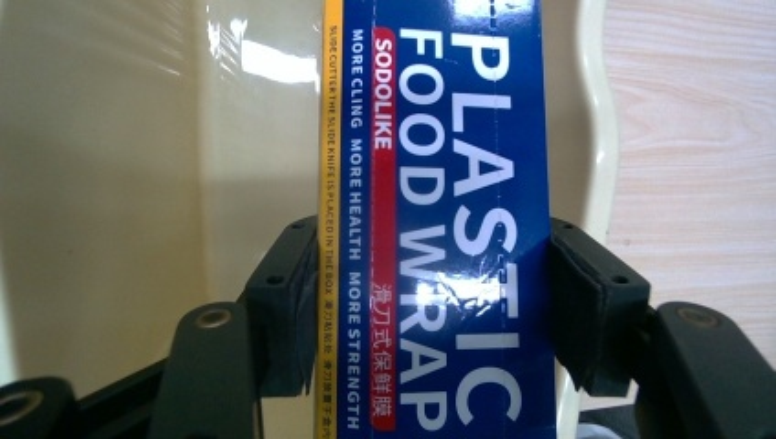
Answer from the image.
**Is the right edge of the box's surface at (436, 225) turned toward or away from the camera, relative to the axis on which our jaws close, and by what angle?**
5 deg away.

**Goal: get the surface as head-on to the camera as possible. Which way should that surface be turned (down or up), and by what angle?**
Turn it 5 deg down.

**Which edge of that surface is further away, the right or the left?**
Right.

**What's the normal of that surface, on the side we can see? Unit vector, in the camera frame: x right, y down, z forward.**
[0.09, -0.10, -0.99]

